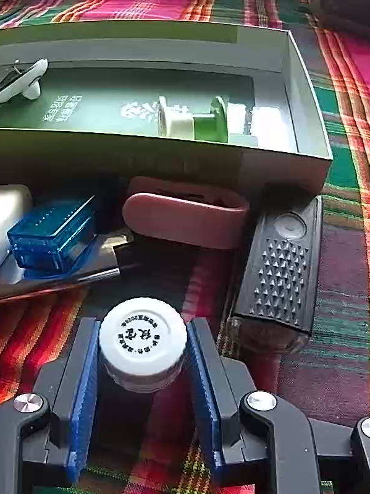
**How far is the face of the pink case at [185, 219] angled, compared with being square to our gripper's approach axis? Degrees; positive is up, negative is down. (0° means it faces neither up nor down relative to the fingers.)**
-15

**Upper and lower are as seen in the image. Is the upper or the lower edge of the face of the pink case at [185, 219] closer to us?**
Upper.

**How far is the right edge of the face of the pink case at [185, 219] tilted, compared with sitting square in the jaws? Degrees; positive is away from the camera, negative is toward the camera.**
-11

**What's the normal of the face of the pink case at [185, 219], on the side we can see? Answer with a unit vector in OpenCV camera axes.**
x=-0.08, y=0.51, z=-0.86

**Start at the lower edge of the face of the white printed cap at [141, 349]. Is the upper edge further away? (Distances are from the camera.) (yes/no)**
Yes.

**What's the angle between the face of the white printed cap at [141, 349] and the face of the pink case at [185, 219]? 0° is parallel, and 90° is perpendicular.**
68°.

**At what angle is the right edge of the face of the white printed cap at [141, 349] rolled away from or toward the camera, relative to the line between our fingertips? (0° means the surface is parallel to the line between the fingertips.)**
4° toward.

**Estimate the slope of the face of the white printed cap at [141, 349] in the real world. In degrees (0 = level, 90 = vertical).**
1°.

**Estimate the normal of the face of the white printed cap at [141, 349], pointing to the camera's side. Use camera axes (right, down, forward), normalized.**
x=0.02, y=-0.60, z=-0.80

